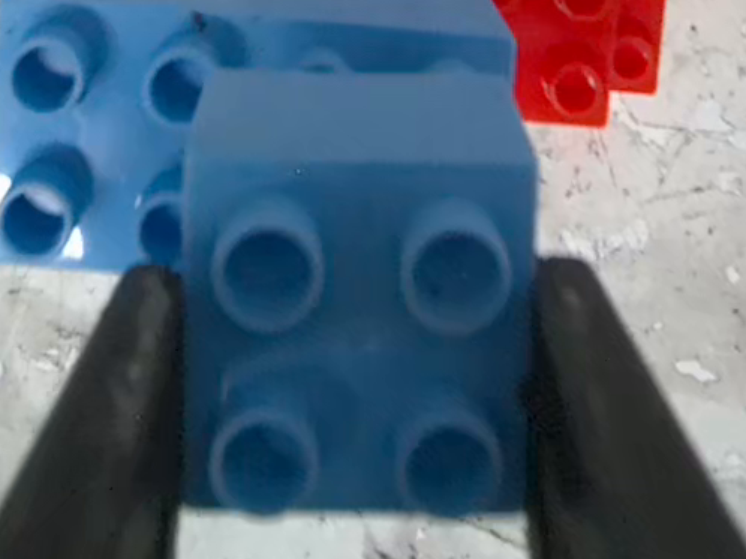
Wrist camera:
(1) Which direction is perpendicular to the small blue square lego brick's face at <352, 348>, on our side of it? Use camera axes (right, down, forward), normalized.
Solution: [0.09, 0.42, -0.90]
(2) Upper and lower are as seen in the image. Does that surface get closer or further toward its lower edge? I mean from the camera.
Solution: Further
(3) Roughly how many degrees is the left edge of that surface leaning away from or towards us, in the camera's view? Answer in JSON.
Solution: {"direction": "towards", "degrees": 5}
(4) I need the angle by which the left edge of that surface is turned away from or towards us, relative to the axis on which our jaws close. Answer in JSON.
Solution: {"direction": "towards", "degrees": 3}
